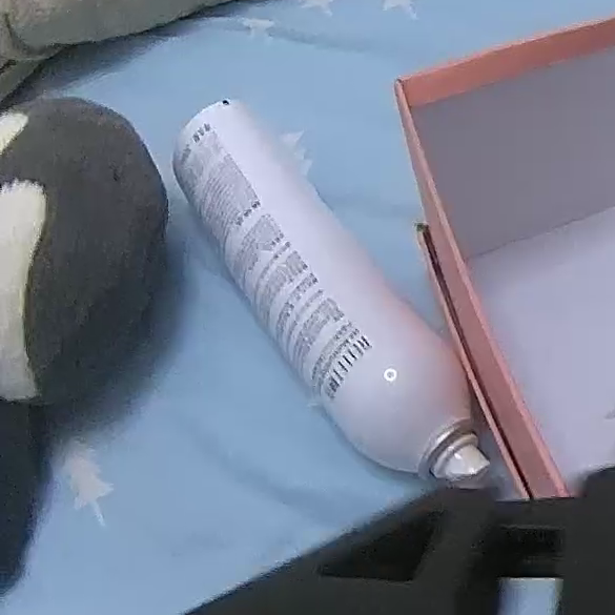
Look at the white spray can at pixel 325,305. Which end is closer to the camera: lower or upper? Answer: The lower end
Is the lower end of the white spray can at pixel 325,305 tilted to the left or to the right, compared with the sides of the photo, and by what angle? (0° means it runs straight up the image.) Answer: 36 degrees to the right
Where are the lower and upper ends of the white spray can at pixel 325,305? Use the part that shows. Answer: 474,484 and 199,111
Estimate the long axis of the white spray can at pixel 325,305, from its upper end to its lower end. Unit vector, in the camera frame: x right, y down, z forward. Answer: [0.52, 0.66, -0.54]
